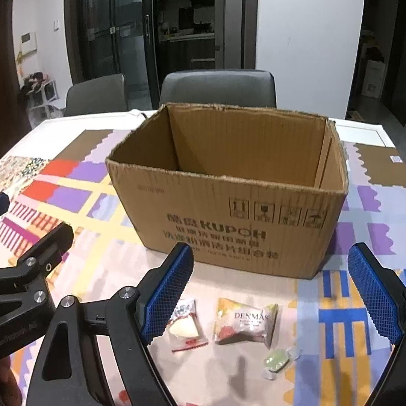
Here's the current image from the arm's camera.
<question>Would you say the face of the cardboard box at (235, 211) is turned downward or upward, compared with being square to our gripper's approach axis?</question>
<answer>Downward</answer>
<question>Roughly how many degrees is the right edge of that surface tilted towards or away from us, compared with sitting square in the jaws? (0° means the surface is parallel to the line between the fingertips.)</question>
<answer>Towards us by 8 deg</answer>
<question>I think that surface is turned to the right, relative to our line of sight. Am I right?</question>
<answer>No</answer>
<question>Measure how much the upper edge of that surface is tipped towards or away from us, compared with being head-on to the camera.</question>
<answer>Towards us by 49 deg</answer>
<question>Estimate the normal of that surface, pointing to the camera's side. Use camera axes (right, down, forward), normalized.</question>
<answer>x=-0.34, y=0.70, z=-0.62</answer>
